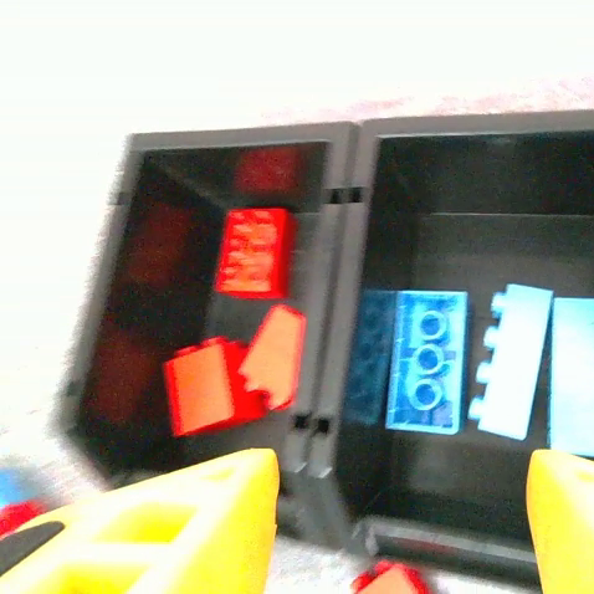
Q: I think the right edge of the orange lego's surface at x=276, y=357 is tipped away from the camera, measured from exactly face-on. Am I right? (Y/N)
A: N
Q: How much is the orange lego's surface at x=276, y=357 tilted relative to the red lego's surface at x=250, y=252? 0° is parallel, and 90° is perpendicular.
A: 6°.
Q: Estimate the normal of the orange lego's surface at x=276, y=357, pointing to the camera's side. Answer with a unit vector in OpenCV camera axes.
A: x=-0.46, y=-0.21, z=-0.86
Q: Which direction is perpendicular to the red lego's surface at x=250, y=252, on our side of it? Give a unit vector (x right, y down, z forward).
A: x=-0.37, y=-0.22, z=-0.90
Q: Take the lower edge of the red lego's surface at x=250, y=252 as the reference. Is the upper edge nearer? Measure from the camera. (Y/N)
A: N
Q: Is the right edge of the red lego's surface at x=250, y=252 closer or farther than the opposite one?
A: Closer.
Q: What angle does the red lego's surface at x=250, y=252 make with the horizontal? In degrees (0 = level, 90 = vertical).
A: 6°.
